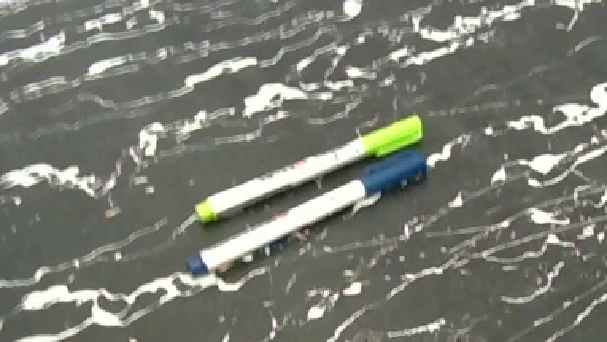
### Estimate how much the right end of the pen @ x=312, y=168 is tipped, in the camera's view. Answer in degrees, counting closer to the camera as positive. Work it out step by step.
Ends: right x=423, y=125; left x=196, y=212
Axis, left to right (right, down, forward): x=0.89, y=-0.35, z=0.29
Result: -18

